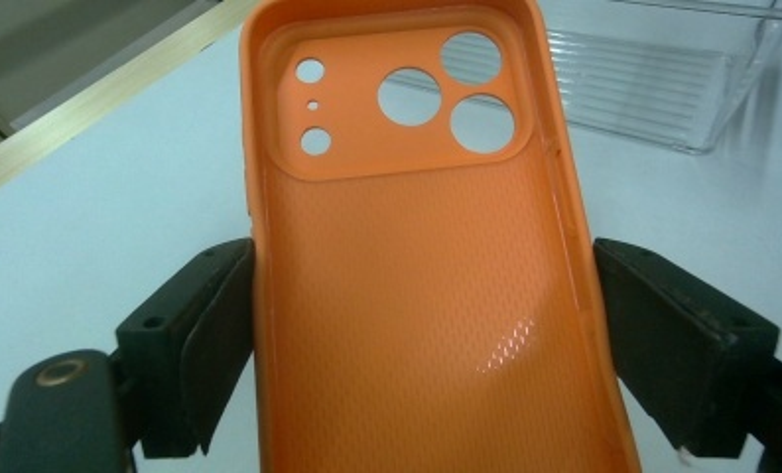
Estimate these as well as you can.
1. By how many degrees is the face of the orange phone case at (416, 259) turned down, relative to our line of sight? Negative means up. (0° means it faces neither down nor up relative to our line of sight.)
-9
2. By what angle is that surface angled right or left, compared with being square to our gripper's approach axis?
1° left
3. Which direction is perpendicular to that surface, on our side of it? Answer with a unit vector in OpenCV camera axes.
x=0.01, y=-0.21, z=-0.98
